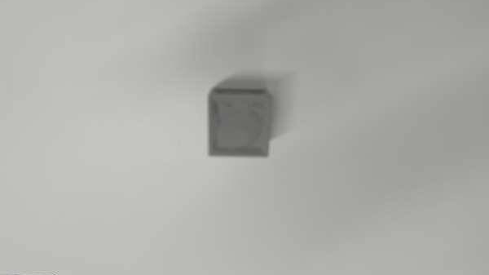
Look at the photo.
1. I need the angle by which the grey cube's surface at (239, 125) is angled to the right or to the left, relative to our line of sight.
right by 2°
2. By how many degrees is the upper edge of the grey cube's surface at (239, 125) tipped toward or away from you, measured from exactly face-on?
toward by 8°
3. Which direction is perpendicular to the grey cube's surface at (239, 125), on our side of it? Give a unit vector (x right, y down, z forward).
x=0.04, y=0.16, z=-0.99
